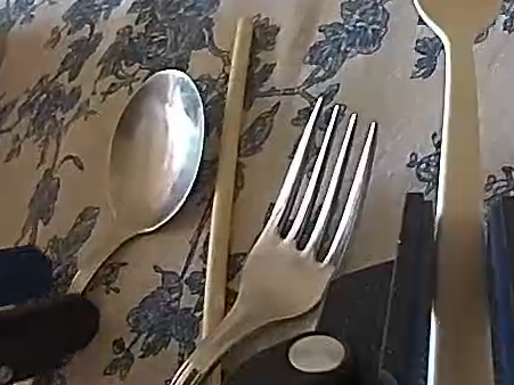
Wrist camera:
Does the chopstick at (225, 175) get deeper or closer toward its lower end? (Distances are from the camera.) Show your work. Ends: lower (212, 336); upper (246, 14)
Axis, upper to lower (right, down, forward): x=-0.07, y=0.87, z=-0.48
Result: Closer
